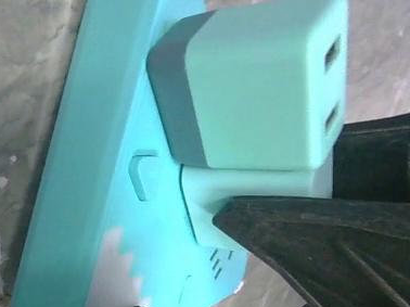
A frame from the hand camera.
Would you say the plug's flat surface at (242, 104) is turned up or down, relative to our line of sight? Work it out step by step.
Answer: Normal (right, down, forward): x=-0.35, y=0.57, z=-0.74
Result: Down
